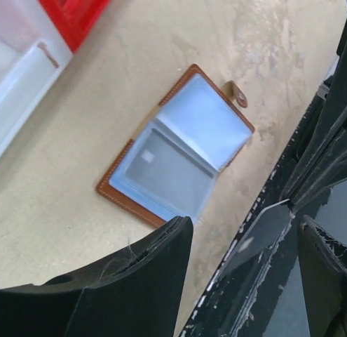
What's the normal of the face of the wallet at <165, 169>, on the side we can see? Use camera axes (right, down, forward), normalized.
[0.46, -0.06, -0.89]
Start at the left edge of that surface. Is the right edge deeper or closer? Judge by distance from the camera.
Deeper.
